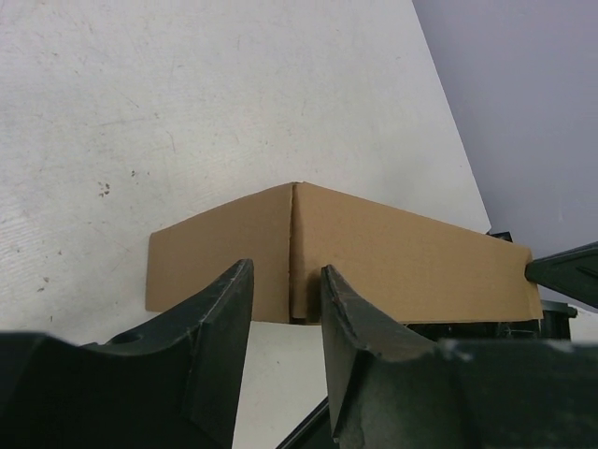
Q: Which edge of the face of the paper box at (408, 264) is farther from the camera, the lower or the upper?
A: the upper edge
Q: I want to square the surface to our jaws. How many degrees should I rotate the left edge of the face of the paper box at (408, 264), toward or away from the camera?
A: turn it away from the camera by 41 degrees
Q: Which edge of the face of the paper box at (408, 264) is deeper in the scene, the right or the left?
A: the right edge
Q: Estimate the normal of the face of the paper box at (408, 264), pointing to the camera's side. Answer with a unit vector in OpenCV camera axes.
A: [0.65, -0.19, -0.74]
